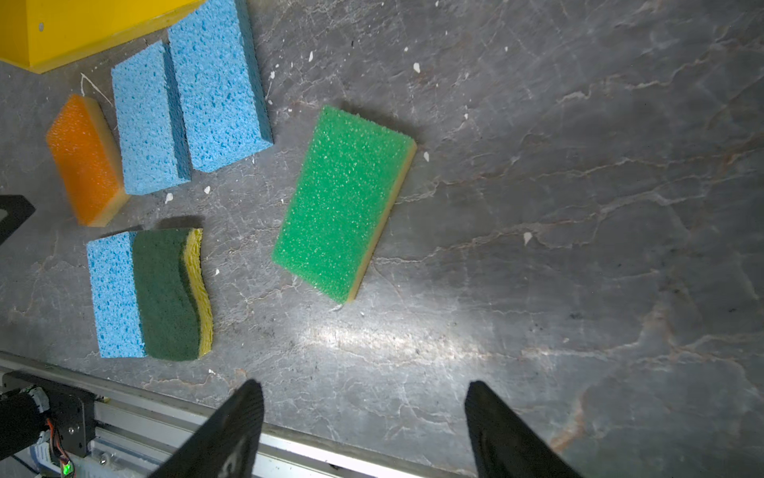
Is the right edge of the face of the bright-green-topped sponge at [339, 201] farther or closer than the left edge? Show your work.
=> Normal (right, down, forward): [-0.26, 0.05, -0.96]
Result: closer
